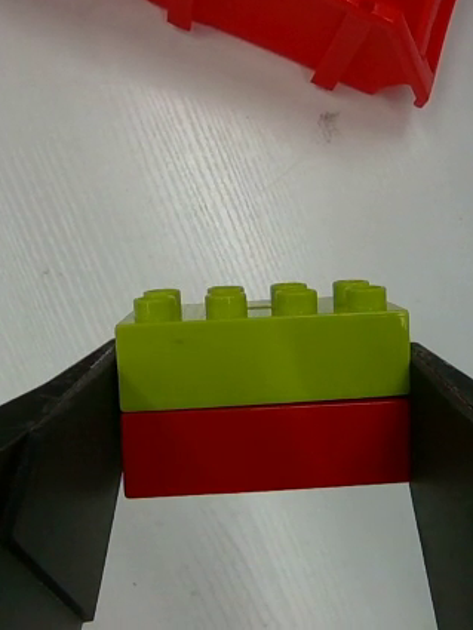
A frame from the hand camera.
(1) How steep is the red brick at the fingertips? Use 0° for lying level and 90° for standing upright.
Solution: 9 degrees
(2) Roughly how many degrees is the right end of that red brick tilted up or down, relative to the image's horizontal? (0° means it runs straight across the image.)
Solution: 5 degrees up
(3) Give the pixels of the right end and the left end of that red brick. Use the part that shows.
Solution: (413, 438) and (122, 461)
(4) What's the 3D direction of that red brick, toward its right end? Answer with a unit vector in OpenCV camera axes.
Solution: [1.00, -0.07, -0.01]
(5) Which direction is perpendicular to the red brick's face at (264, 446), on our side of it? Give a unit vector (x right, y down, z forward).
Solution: [0.00, 0.19, -0.98]
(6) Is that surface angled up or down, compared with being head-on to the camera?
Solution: down
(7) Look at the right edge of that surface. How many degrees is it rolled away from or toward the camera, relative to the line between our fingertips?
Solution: 4 degrees away
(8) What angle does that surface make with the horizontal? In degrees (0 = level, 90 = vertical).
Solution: 20 degrees
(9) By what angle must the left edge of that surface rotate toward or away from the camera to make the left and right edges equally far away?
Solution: turn it 3 degrees away from the camera
